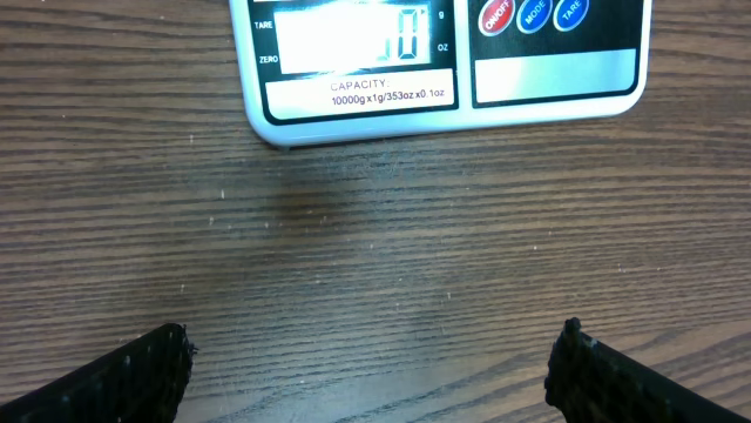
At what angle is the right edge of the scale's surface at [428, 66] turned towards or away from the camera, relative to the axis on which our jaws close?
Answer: 9 degrees away from the camera
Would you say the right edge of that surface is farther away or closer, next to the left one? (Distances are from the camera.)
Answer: farther away
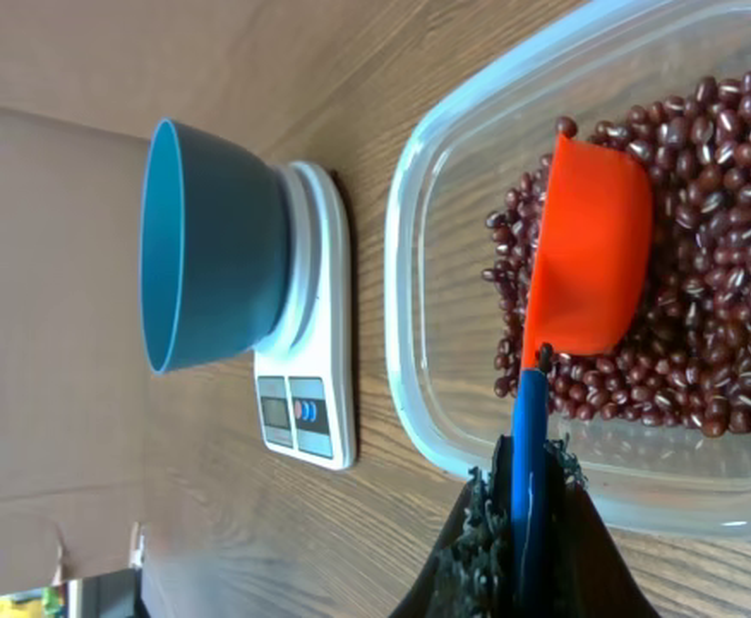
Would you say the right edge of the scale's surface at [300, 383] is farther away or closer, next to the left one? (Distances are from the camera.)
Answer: closer
